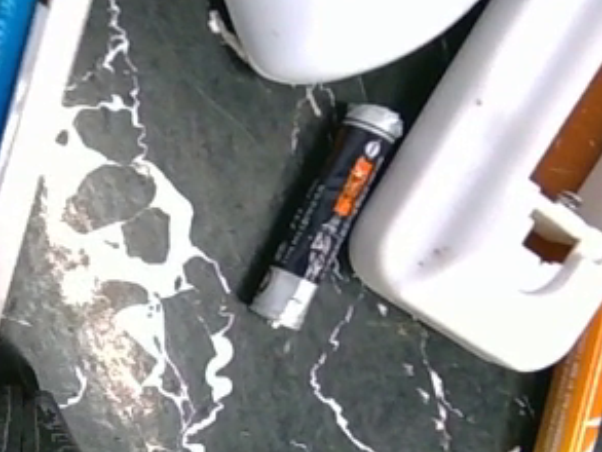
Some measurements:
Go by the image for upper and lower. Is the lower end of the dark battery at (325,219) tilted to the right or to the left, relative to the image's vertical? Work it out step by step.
Ends: lower (268,323); upper (385,108)
Result: Left
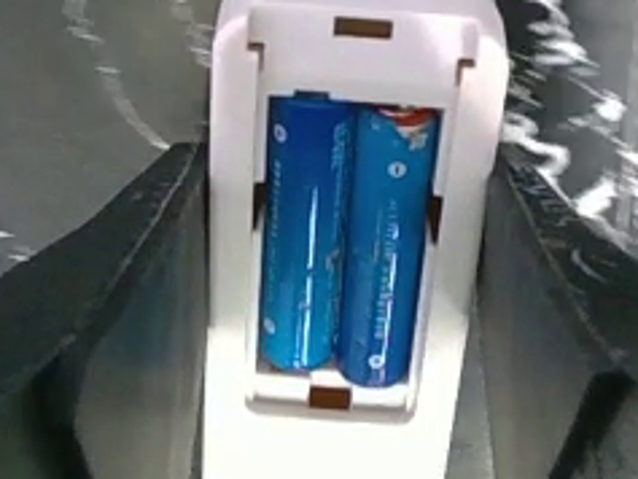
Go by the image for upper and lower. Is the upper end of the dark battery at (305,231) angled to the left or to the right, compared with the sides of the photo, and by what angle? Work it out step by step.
Ends: upper (317,97); lower (291,370)
Result: 6° right
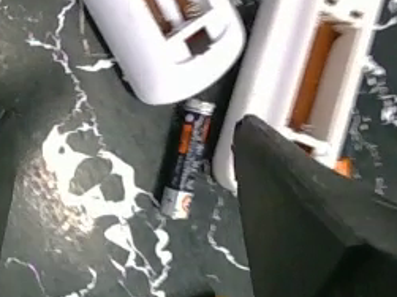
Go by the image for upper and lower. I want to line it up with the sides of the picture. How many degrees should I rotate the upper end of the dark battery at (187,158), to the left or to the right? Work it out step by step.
Ends: upper (203,100); lower (170,218)
Result: Turn it 16° left
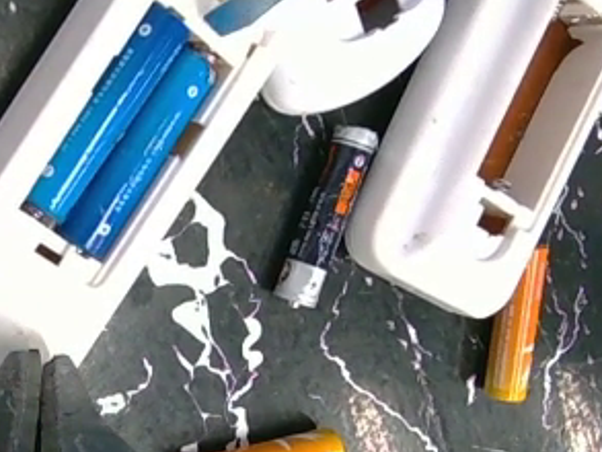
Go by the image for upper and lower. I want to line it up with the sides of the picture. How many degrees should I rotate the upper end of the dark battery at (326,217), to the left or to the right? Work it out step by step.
Ends: upper (362,127); lower (290,305)
Result: Turn it 22° left
